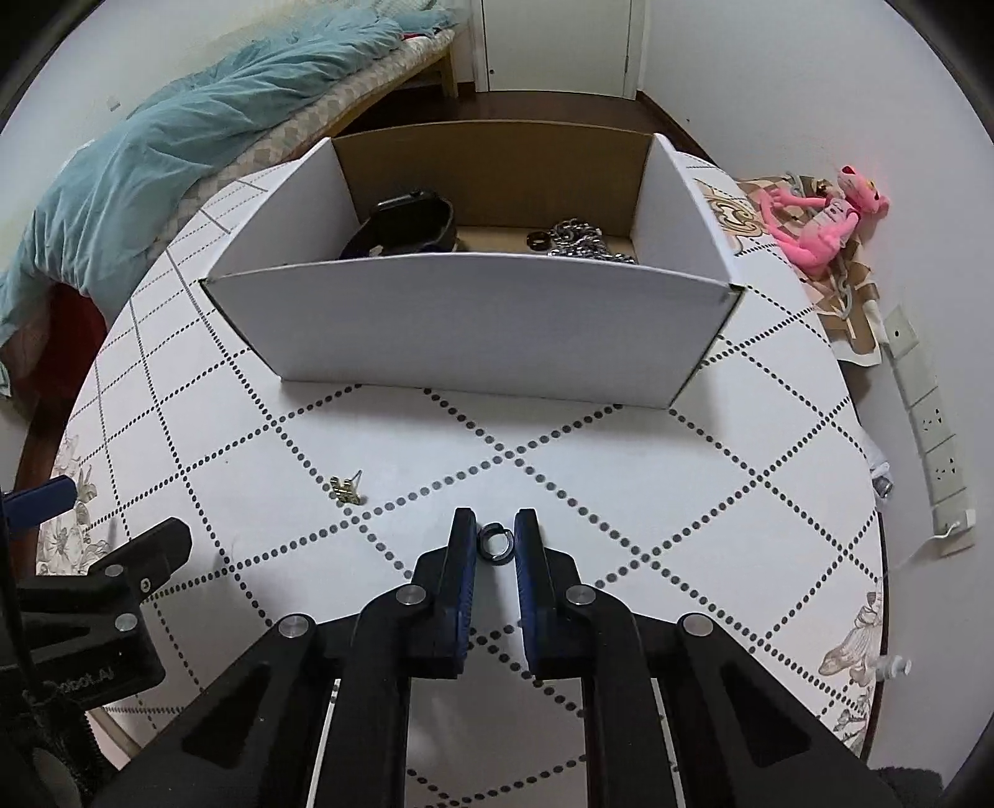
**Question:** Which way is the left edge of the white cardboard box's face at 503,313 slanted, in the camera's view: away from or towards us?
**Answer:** away

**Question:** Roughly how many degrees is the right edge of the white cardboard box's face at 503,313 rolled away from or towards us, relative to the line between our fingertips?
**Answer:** 6° towards

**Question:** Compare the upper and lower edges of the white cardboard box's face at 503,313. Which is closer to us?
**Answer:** upper

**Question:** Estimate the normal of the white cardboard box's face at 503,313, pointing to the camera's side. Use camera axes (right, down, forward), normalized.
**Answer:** (-0.11, 0.88, -0.47)

